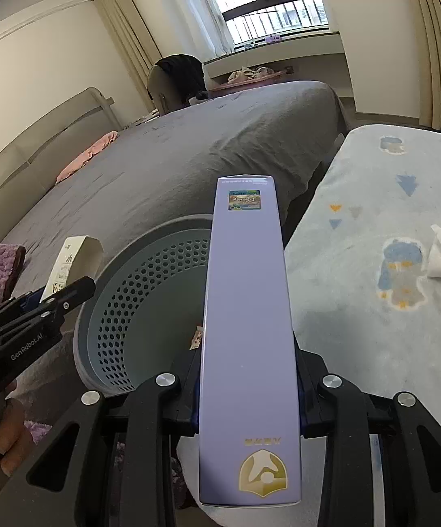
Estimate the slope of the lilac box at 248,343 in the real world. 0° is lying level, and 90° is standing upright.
6°
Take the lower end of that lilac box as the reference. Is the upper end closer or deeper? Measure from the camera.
deeper
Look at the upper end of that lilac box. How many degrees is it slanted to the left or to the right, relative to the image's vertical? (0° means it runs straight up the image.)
0°
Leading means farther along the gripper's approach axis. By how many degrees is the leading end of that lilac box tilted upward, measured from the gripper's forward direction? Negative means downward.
42
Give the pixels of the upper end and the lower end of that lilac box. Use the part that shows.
247,175 and 249,507
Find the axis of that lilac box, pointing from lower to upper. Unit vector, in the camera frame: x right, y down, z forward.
(0.06, -0.81, 0.58)
